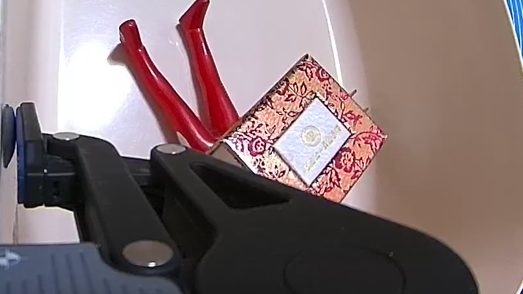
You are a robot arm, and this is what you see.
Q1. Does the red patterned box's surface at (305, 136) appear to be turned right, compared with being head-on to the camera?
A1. Yes.

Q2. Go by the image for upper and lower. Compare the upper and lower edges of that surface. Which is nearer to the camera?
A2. The lower edge.

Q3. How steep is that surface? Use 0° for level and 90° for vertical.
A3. 7°.

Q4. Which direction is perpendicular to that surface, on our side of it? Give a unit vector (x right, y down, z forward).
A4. [0.38, -0.31, -0.87]

